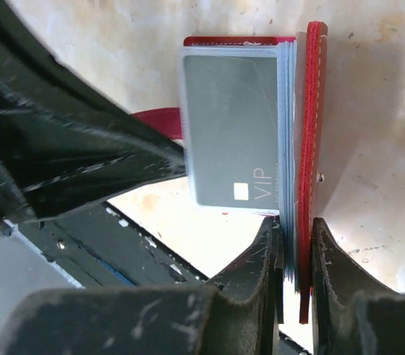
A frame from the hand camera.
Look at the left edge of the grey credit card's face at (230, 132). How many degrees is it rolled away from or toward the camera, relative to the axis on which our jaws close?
10 degrees away.
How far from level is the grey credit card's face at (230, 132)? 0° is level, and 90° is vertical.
14 degrees.
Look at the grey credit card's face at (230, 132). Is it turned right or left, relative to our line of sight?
Left.
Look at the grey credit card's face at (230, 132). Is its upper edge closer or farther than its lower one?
Closer.
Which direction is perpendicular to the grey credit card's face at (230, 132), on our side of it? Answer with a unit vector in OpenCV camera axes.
x=-0.45, y=0.35, z=-0.82
